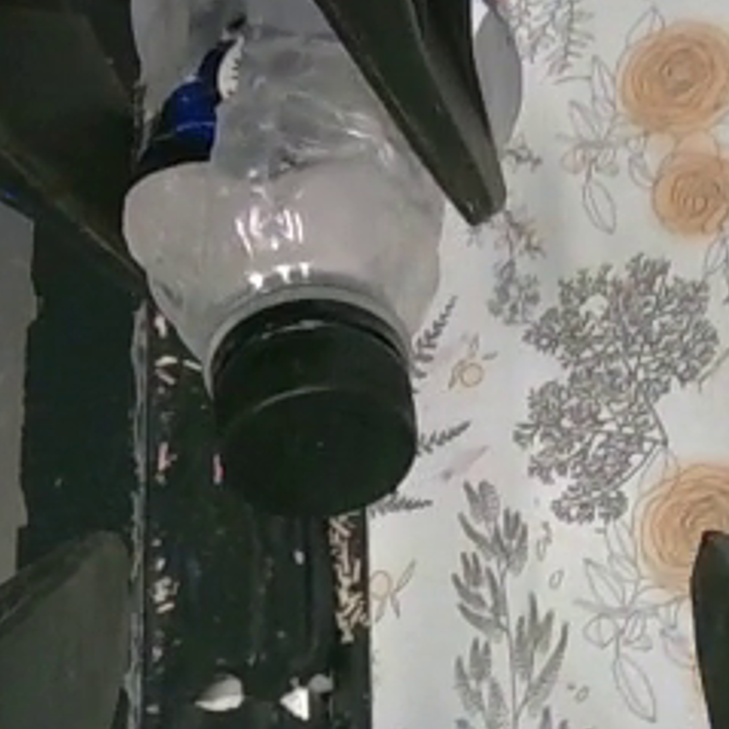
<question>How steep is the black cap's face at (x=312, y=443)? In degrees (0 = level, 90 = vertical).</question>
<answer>63°</answer>
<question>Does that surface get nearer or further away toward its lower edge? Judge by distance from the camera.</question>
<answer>Further away</answer>
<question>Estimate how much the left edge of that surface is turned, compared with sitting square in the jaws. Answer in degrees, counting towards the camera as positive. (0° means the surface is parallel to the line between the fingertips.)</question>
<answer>7</answer>
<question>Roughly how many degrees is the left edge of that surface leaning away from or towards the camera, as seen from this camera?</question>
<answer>3° towards</answer>
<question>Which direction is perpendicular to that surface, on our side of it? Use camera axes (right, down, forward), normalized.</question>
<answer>x=0.07, y=0.64, z=-0.77</answer>
